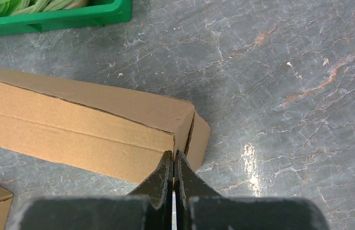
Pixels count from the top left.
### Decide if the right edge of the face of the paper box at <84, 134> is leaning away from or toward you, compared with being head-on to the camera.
toward me

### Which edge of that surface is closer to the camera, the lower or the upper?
the upper edge

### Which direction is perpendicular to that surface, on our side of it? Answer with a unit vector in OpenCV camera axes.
(-0.22, 0.13, -0.97)

